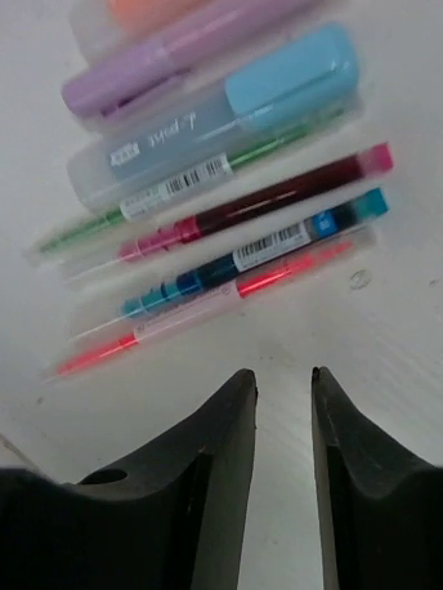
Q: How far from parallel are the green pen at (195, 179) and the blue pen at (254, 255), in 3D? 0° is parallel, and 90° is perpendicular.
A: 3°
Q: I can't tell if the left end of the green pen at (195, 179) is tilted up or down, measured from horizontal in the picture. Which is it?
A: down
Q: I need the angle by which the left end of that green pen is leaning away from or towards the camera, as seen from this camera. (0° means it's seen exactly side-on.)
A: 23° away from the camera
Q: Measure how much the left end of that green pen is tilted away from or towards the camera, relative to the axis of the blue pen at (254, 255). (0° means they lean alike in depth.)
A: 2° away from the camera
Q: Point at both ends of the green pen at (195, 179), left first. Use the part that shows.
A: (36, 253) and (347, 110)
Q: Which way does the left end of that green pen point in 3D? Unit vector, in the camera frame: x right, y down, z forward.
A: x=-0.86, y=0.33, z=0.40
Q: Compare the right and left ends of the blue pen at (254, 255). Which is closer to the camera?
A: the right end
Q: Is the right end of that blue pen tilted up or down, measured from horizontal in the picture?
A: up
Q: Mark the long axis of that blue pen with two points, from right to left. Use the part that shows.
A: (384, 198) and (122, 314)
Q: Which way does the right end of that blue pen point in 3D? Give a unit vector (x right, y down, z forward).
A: x=0.85, y=-0.37, z=-0.38
